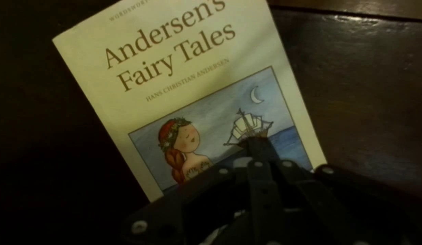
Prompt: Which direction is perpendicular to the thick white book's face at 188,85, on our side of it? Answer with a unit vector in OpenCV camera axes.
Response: x=-0.03, y=0.22, z=-0.97

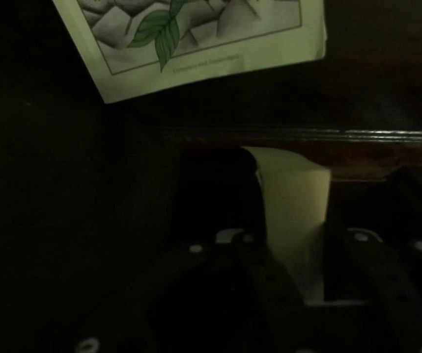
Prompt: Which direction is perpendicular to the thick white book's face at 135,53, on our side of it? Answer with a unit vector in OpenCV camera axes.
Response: x=-0.20, y=0.54, z=-0.82

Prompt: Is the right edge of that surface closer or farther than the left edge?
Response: Closer.

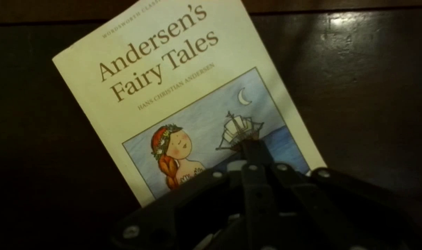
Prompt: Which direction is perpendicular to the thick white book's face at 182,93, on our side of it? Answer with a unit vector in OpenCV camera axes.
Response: x=-0.06, y=0.10, z=-0.99

